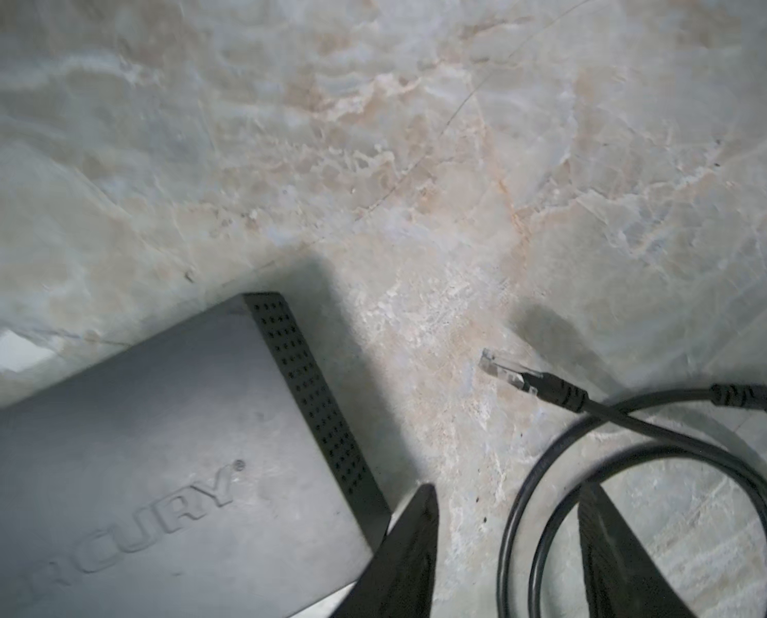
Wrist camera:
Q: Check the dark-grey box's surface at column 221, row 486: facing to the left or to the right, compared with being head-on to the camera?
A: left
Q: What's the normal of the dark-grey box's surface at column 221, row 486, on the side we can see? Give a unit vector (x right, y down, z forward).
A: [-0.23, 0.06, -0.97]
